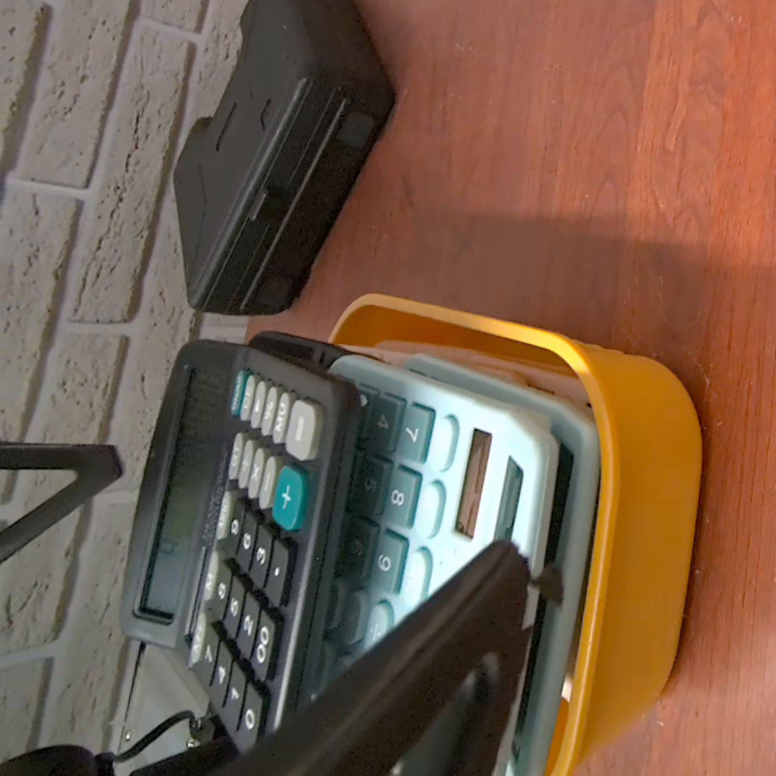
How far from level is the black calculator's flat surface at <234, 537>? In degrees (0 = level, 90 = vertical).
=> 2°
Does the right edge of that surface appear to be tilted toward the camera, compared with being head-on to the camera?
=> yes
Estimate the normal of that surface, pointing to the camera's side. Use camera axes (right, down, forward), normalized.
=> (-0.92, -0.02, -0.39)
